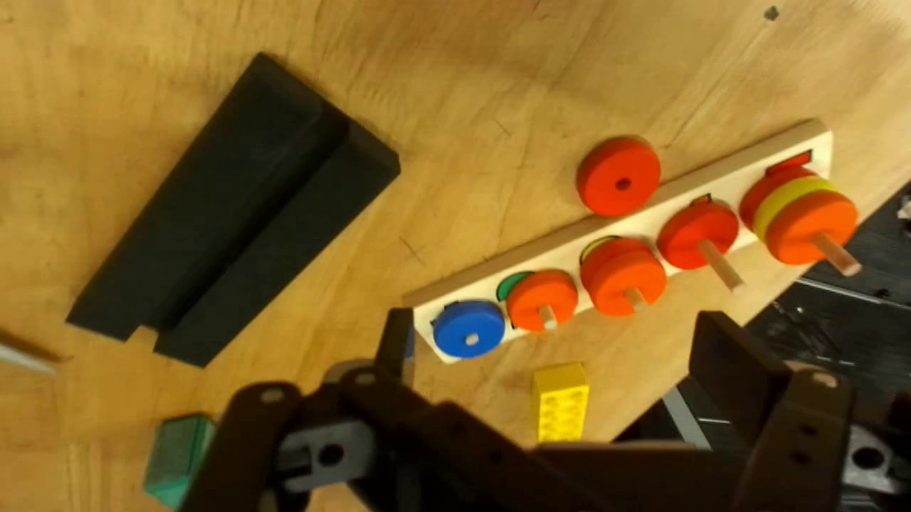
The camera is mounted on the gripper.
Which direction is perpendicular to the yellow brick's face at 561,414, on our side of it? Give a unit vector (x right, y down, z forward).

[0.10, 0.62, -0.78]

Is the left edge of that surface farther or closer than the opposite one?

Closer.

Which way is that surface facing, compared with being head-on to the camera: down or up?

Down.

